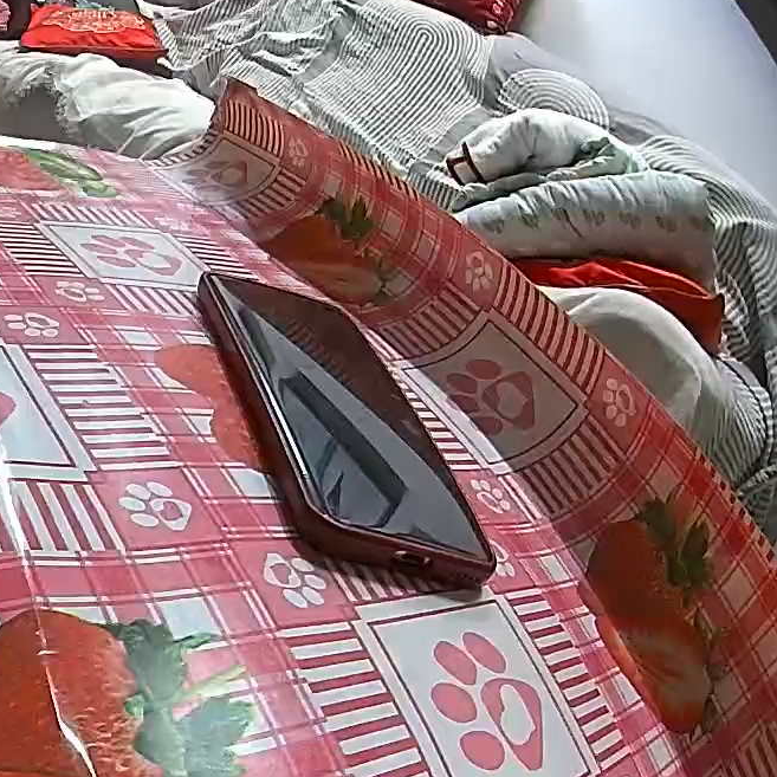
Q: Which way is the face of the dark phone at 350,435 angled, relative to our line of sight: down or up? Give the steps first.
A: Normal (right, down, forward): x=0.47, y=-0.80, z=-0.36
Result: up
